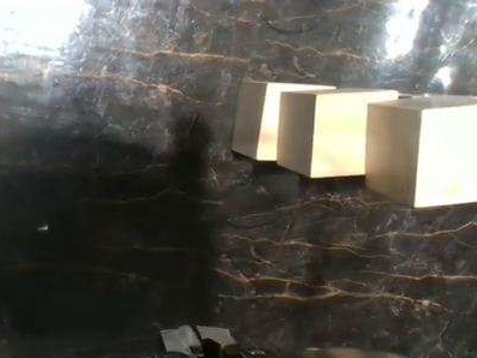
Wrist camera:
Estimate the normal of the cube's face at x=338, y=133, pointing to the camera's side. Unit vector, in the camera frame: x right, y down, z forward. x=0.29, y=0.20, z=-0.94
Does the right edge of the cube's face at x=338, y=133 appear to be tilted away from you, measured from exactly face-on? yes
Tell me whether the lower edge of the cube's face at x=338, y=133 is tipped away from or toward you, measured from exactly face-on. away
